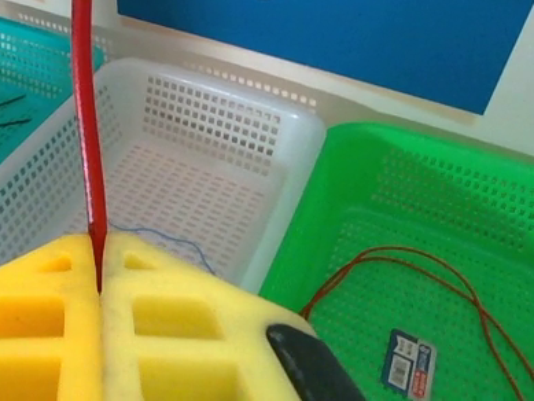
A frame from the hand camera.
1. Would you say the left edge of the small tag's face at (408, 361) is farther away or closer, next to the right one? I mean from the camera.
closer
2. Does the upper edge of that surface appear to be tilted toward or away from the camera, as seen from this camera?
away
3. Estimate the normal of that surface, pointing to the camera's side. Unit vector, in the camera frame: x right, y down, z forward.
(0.11, -0.65, -0.76)
